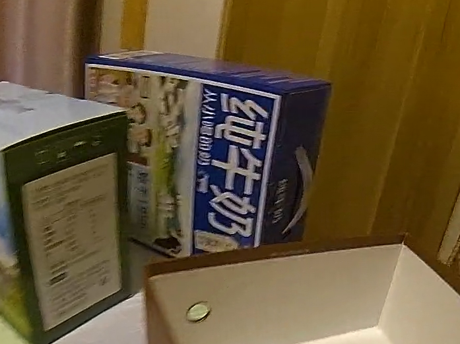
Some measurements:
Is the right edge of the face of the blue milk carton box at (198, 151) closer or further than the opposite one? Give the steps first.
Normal (right, down, forward): x=-0.61, y=0.23, z=-0.76
Result: closer

